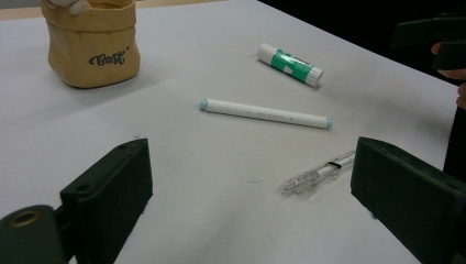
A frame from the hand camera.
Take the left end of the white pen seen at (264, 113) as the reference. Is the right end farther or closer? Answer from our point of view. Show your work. Ends: right (332, 123); left (200, 104)
Axis, left to right (right, down, forward): (0.98, 0.13, 0.15)
Result: farther
